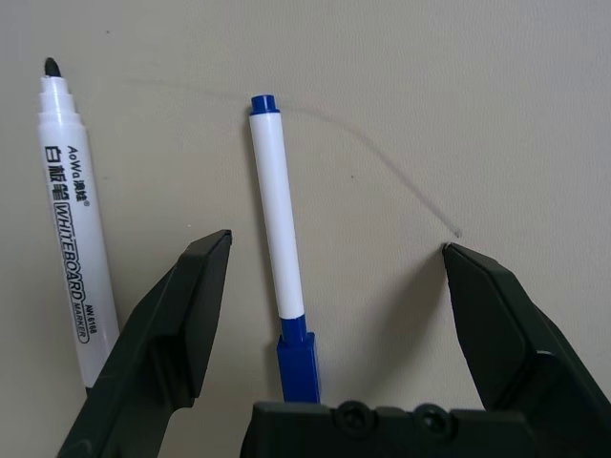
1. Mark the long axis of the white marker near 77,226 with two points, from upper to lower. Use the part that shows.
48,58 and 105,383
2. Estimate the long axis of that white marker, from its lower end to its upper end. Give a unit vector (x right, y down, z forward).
(-0.05, -0.98, -0.18)
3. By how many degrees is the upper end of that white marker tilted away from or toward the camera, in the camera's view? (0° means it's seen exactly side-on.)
toward by 8°
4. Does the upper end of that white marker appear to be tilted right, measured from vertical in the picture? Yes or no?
no
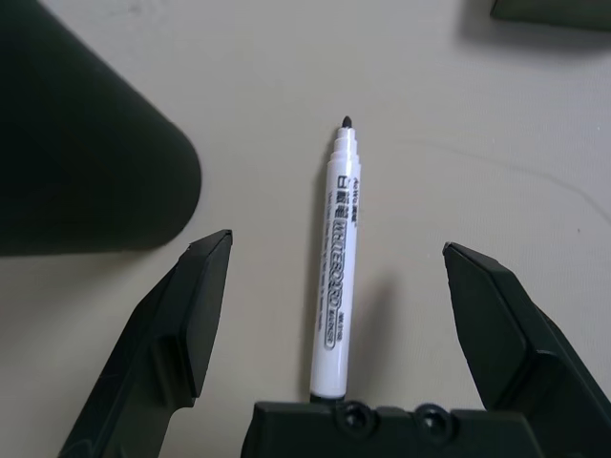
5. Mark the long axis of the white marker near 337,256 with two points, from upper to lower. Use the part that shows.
349,117 and 324,400
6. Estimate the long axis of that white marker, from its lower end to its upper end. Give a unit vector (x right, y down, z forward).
(0.10, -0.99, 0.10)
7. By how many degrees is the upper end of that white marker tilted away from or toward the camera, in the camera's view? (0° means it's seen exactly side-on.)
away by 3°
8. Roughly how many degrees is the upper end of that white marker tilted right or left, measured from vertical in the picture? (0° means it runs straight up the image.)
right by 5°
